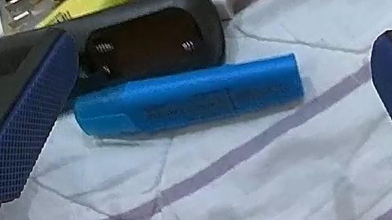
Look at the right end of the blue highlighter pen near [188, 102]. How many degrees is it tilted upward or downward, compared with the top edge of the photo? 12° up
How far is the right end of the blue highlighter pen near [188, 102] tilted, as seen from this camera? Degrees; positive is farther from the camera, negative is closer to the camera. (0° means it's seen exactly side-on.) -15
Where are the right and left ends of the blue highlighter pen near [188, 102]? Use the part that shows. [301, 75] and [74, 121]
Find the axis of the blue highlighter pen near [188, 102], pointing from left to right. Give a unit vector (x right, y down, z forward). x=0.95, y=-0.21, z=-0.23
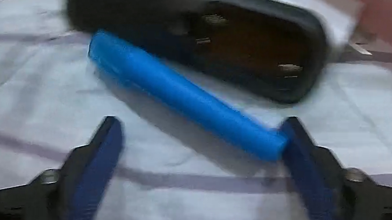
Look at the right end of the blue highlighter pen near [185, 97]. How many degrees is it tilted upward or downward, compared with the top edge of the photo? 31° down
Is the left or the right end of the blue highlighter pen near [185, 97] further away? left
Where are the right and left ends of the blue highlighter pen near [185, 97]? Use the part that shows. [282, 153] and [92, 37]
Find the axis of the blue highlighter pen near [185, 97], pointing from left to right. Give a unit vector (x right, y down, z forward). x=0.83, y=0.51, z=-0.24
